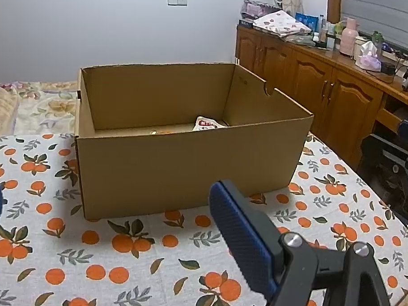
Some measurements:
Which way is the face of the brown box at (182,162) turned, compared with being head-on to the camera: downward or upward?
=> Down
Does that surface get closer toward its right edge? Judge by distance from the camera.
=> Nope
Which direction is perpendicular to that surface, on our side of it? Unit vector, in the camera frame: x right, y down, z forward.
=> x=0.37, y=0.60, z=-0.71
